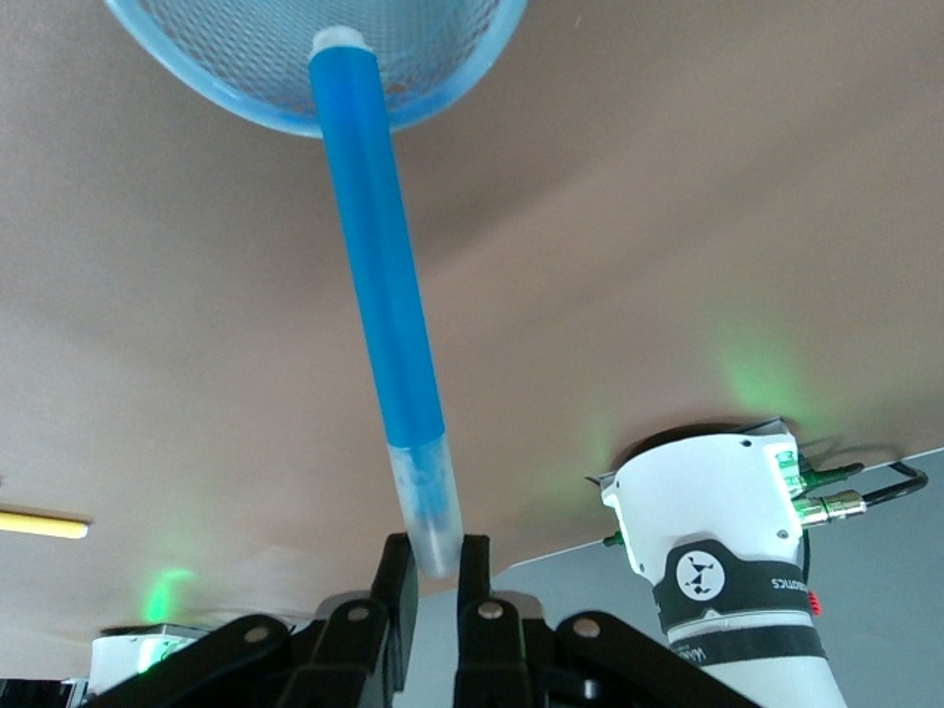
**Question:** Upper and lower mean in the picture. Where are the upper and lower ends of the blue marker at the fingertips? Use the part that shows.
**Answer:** column 337, row 27 and column 446, row 575

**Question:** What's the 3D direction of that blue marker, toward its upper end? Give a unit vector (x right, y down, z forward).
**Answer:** x=-0.16, y=-0.95, z=-0.26

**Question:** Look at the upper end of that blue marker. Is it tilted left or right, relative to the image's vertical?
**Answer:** left

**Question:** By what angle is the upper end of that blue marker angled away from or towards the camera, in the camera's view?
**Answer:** towards by 12 degrees

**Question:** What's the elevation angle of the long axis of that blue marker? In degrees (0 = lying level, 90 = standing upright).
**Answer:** 39 degrees

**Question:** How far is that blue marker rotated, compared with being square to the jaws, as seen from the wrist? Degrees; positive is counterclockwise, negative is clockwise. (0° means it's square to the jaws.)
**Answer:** 9

